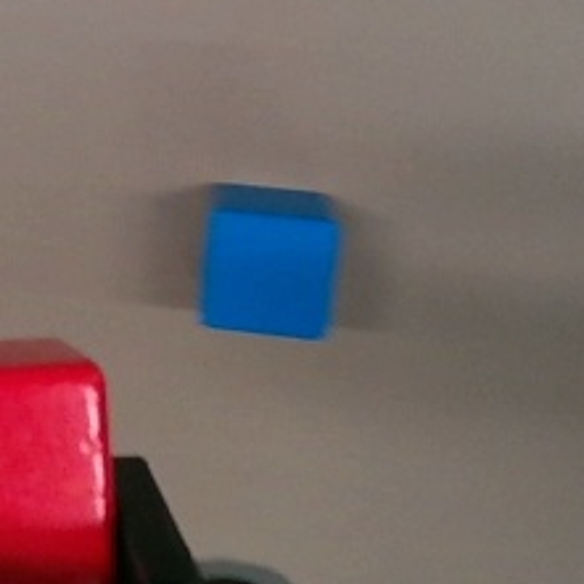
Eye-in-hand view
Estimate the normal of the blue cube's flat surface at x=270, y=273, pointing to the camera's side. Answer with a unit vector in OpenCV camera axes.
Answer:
[0.03, 0.31, -0.95]
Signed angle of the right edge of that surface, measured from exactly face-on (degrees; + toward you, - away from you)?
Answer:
-1
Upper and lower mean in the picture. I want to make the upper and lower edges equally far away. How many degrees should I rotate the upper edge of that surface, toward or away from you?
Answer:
turn it 17 deg away from me
